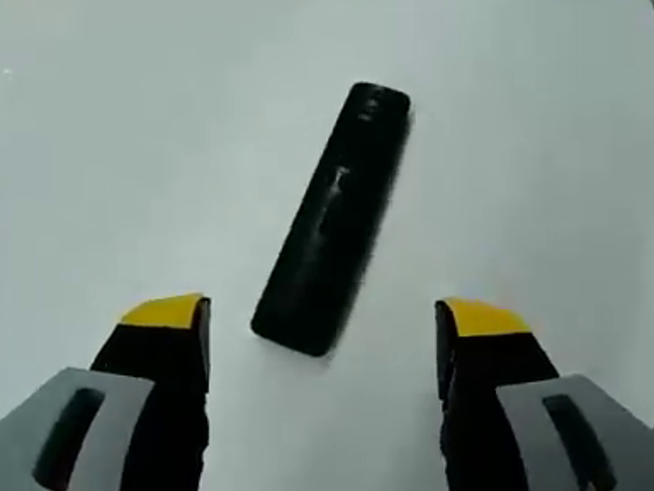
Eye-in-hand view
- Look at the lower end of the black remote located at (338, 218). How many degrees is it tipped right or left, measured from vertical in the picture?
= left by 21 degrees
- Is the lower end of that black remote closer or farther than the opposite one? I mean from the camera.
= closer
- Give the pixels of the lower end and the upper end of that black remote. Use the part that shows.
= (287, 346) and (385, 87)
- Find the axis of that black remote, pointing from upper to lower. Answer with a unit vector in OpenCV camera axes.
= [-0.35, 0.92, -0.20]
